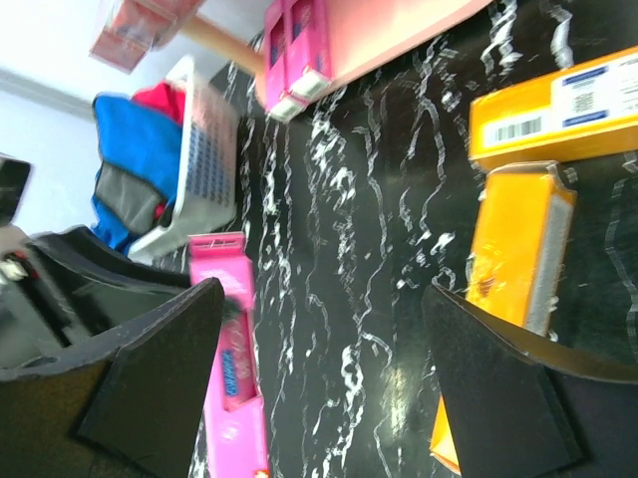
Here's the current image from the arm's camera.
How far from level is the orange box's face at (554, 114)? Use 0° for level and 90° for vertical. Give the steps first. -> Normal (right, down, forward): [-0.72, -0.20, -0.66]
Up: [-0.72, -0.19, -0.67]
Result: 1 deg
